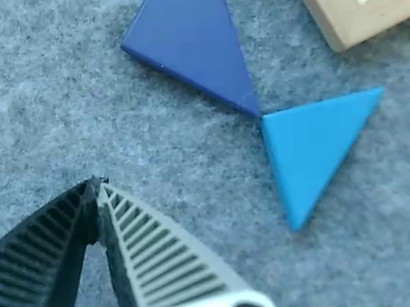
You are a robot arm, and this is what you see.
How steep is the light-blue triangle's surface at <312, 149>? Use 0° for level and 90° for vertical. 1°
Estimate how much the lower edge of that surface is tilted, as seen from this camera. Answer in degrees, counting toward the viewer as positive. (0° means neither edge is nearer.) 2
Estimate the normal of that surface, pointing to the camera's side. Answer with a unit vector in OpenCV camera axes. [0.04, -0.02, -1.00]
